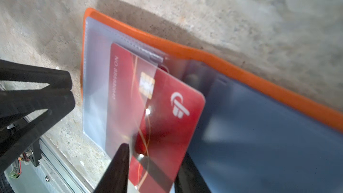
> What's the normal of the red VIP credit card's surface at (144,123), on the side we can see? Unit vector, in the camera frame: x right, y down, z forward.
x=-0.54, y=0.30, z=-0.79
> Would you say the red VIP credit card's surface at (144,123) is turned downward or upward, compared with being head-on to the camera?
Down.
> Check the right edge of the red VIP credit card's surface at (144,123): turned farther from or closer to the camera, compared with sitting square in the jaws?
Closer.
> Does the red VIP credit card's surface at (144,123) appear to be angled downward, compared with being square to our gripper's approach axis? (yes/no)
No.
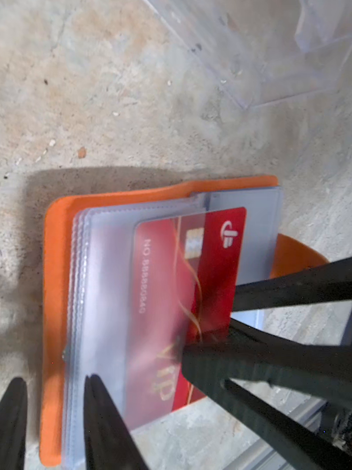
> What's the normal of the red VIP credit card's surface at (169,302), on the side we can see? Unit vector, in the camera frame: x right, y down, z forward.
x=0.75, y=0.24, z=-0.62
